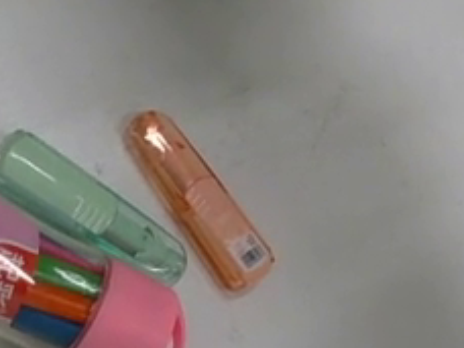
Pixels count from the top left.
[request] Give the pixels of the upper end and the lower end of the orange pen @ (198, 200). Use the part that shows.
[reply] (138, 111) and (256, 286)
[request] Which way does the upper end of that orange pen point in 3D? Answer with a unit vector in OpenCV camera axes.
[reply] x=-0.56, y=-0.82, z=0.09
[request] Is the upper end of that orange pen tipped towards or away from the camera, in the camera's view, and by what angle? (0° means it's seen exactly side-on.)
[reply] 5 degrees away
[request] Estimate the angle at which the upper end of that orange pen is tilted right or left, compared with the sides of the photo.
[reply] 34 degrees left
